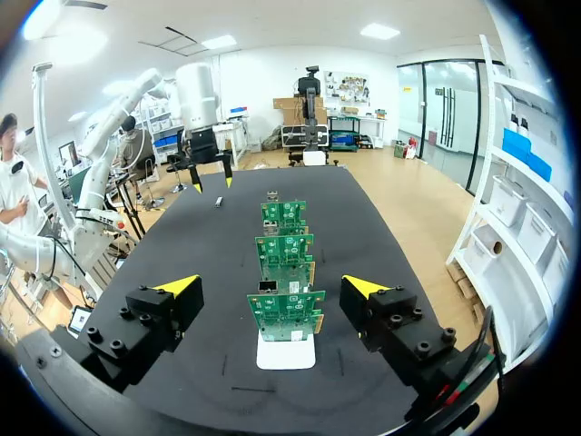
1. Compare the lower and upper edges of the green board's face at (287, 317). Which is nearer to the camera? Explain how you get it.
Normal (right, down, forward): x=0.04, y=0.55, z=-0.83
Result: upper
